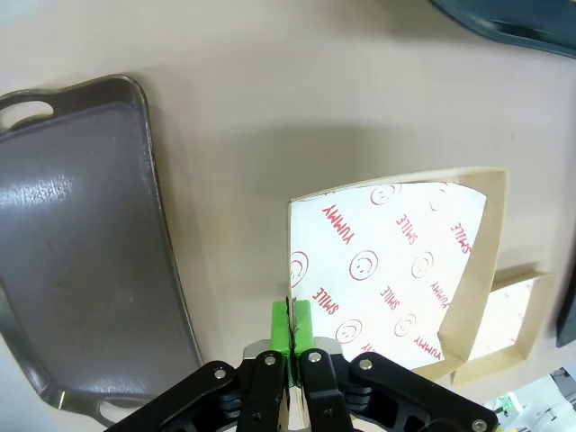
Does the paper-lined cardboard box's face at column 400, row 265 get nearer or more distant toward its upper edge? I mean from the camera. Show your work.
Normal (right, down, forward): x=0.23, y=0.32, z=-0.92
Result: nearer
